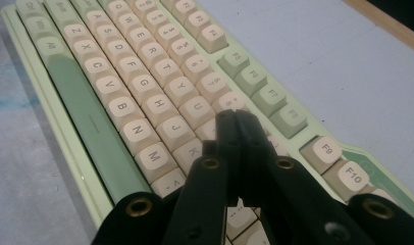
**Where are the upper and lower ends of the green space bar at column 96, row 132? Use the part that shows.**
column 55, row 54 and column 133, row 201

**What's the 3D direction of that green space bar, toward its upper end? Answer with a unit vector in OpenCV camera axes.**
(-0.57, -0.73, 0.37)

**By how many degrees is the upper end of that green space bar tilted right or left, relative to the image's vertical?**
28 degrees left

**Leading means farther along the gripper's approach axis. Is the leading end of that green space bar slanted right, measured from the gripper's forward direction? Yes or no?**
No

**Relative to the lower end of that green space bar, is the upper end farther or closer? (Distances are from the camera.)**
Farther

